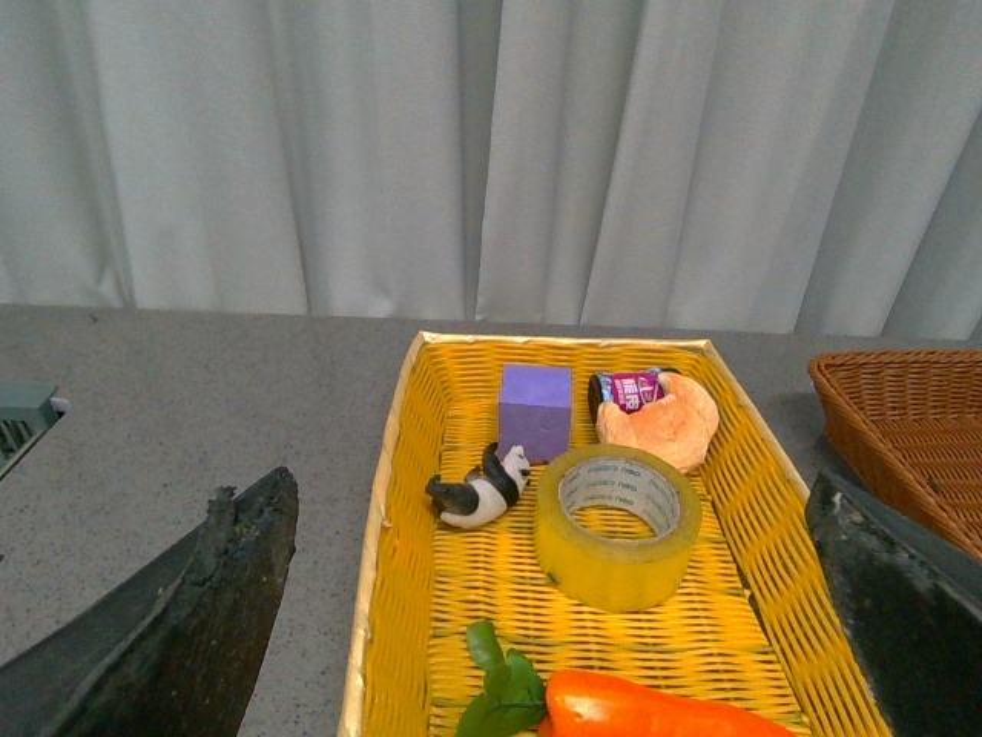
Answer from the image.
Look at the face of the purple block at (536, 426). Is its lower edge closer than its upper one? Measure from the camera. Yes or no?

no

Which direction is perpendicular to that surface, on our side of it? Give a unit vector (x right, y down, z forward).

(-0.01, 0.52, -0.85)

